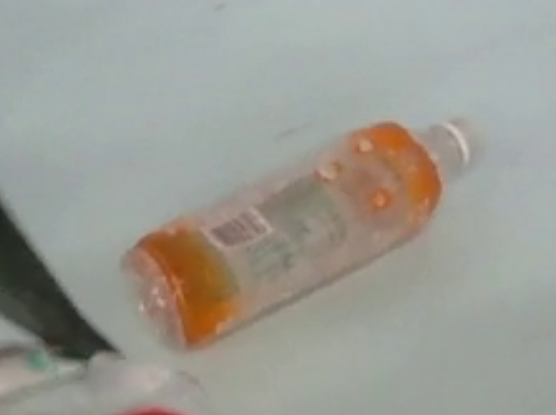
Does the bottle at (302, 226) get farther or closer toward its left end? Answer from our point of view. closer
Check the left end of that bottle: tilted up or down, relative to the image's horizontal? down
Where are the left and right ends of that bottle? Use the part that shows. (142, 311) and (473, 137)
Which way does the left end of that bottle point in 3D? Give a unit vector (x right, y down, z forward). [-0.82, 0.42, -0.39]
